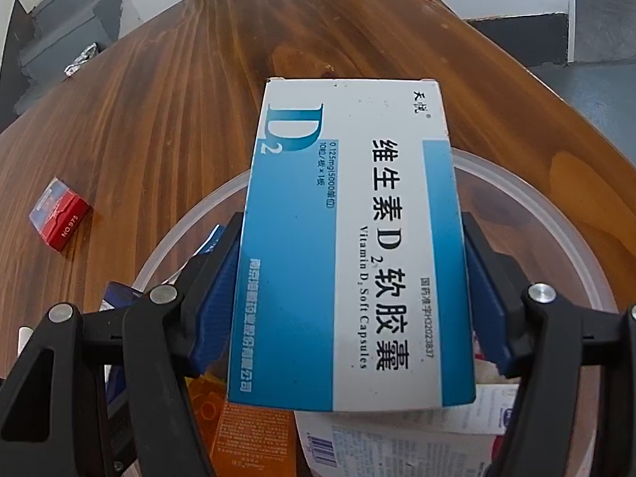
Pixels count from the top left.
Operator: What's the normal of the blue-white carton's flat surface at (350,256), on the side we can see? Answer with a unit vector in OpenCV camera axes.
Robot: x=-0.07, y=-0.33, z=-0.94
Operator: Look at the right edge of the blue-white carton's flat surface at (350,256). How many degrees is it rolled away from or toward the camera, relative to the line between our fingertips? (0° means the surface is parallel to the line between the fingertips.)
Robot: 0 degrees
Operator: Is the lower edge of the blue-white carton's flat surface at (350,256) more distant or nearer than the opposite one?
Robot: nearer
